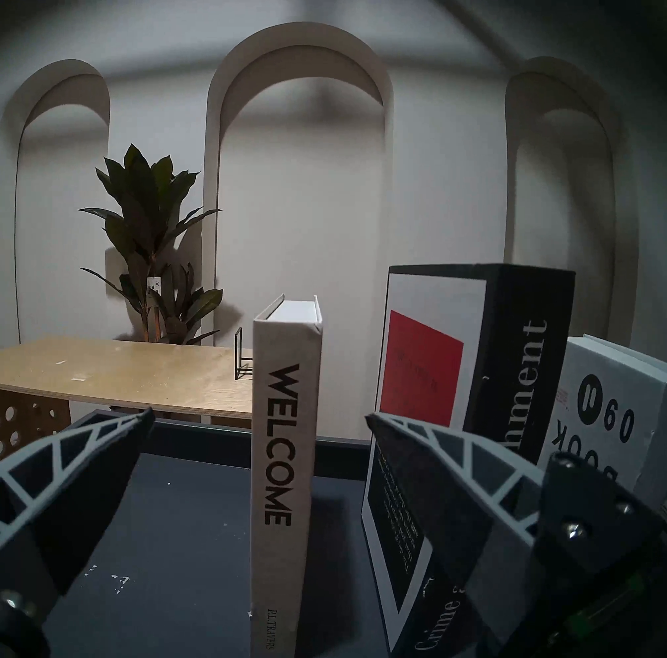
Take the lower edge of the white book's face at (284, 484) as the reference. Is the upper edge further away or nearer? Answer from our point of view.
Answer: nearer
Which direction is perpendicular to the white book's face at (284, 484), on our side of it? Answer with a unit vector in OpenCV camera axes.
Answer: x=0.08, y=0.17, z=-0.98
